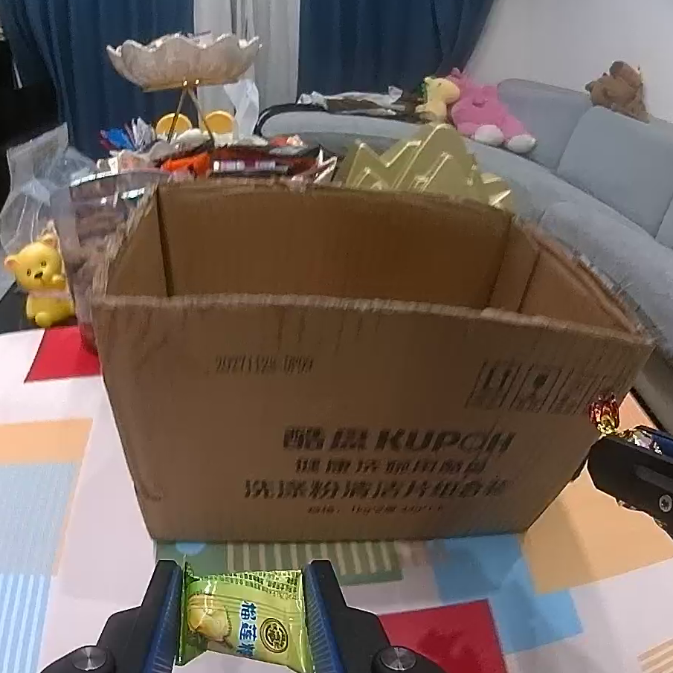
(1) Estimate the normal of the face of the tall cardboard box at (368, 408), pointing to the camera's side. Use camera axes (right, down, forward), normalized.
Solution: x=0.14, y=0.58, z=-0.80
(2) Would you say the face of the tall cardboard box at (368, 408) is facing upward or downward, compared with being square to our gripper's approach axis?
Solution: Down
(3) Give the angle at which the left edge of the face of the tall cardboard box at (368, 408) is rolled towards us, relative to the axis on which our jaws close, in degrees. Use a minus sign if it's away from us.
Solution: -1
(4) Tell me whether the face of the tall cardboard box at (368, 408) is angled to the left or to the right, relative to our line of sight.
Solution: Right
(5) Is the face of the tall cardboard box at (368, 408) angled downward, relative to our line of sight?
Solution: Yep
